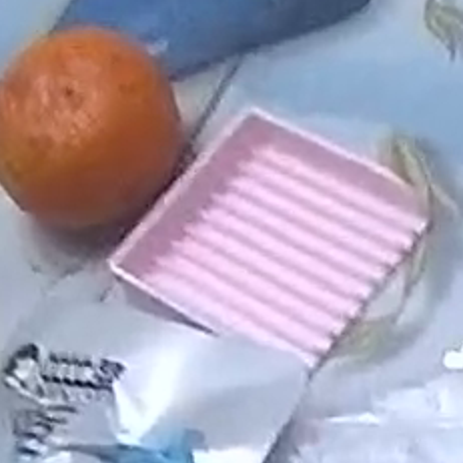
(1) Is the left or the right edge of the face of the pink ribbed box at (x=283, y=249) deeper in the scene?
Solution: left
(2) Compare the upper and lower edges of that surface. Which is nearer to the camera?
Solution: lower
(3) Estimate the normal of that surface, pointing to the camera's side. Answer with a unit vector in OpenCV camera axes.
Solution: (-0.31, -0.58, -0.76)
